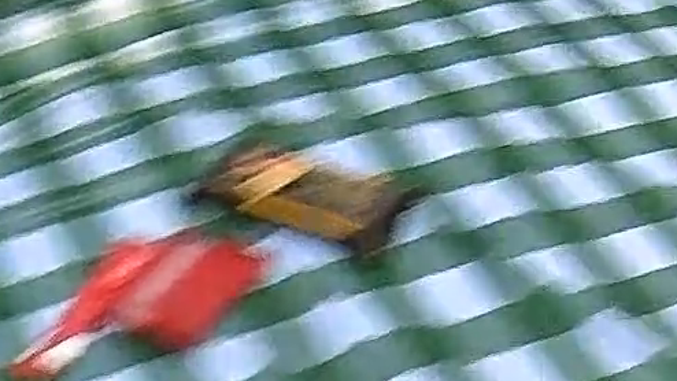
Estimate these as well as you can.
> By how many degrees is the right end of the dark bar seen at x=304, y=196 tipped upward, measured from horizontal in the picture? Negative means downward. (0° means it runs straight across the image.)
-14
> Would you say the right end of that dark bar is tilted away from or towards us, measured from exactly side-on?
towards
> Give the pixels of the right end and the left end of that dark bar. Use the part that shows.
x=409, y=223 and x=198, y=172
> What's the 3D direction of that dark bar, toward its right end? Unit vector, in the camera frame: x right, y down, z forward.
[0.93, 0.20, -0.32]
